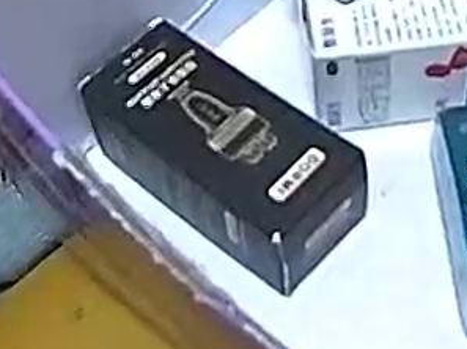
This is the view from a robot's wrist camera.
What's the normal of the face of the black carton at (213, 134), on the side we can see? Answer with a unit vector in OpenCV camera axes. x=-0.11, y=-0.47, z=-0.87
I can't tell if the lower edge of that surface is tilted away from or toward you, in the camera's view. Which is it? Toward.
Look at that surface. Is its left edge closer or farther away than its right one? Farther away.
